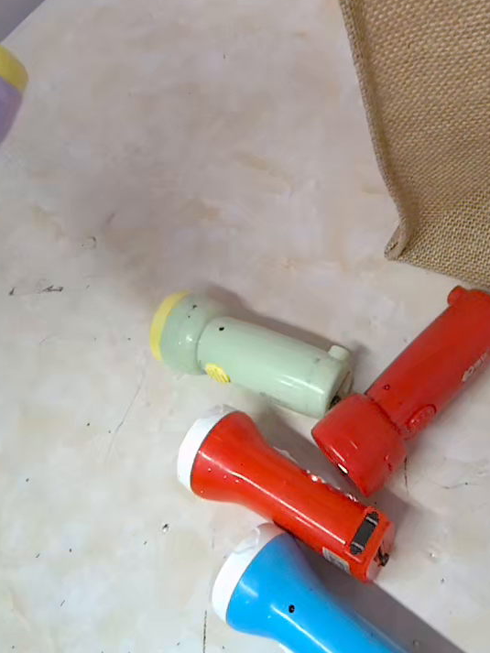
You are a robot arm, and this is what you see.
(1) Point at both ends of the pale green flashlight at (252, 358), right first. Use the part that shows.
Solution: (346, 393) and (152, 320)
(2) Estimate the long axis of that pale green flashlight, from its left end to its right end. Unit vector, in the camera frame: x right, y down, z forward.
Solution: (0.84, 0.28, -0.46)
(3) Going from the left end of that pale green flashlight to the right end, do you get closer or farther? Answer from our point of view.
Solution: closer
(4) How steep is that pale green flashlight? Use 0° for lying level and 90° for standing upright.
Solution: 5°
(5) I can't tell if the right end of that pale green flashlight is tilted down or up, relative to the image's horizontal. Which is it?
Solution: down
